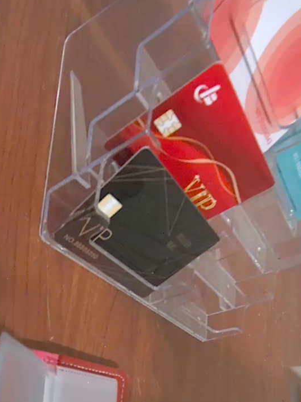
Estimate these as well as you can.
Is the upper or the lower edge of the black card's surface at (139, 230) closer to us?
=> Upper
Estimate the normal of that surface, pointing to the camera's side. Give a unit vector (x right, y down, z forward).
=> (0.39, 0.64, -0.67)
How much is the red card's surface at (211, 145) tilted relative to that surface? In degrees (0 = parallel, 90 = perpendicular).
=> 13 degrees
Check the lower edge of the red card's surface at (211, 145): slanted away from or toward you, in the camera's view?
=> Away
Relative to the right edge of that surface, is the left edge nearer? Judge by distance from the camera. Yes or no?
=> Yes
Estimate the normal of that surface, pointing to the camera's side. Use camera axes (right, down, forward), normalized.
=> (0.20, 0.75, -0.63)
